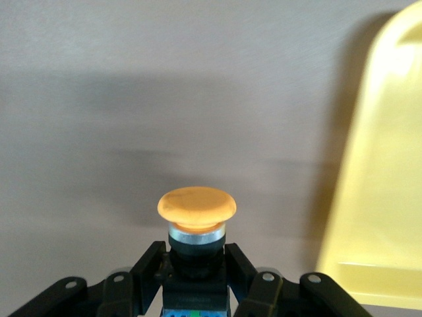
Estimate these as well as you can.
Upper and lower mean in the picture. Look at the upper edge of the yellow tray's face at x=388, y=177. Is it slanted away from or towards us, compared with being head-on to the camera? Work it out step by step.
Normal (right, down, forward): x=-0.06, y=0.33, z=-0.94
Result: Towards us.
